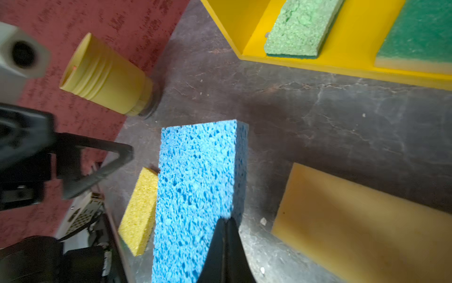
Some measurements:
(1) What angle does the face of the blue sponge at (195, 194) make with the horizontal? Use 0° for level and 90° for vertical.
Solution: 10 deg
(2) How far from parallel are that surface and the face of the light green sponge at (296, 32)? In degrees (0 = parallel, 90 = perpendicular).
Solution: 9 deg
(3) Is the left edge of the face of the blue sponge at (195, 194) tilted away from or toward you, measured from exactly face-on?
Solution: away from me
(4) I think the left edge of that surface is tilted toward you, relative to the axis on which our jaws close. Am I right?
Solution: no
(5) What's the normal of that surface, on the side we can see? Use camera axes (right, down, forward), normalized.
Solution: x=-0.58, y=-0.12, z=-0.80
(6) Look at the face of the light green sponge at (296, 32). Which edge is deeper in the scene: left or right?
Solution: the left edge
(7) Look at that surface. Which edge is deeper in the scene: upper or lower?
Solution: the upper edge
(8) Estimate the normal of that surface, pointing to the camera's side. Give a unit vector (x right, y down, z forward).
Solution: x=-0.57, y=-0.27, z=-0.78
